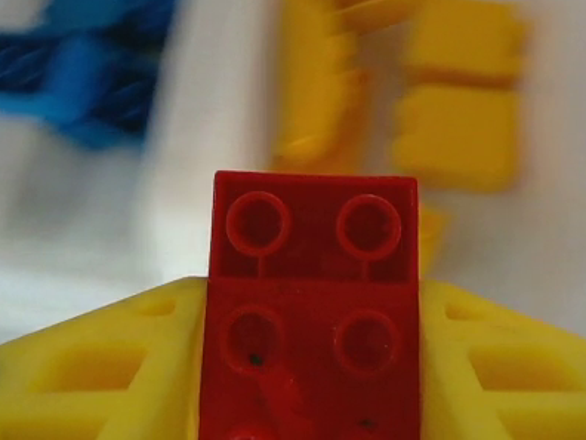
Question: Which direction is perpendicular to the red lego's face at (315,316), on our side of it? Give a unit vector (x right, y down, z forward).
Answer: [-0.08, -0.01, -1.00]

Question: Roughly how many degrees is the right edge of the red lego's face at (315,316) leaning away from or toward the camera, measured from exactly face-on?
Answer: Toward the camera by 3°

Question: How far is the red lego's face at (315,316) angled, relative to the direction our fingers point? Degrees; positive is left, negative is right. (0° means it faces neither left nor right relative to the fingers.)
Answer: 4

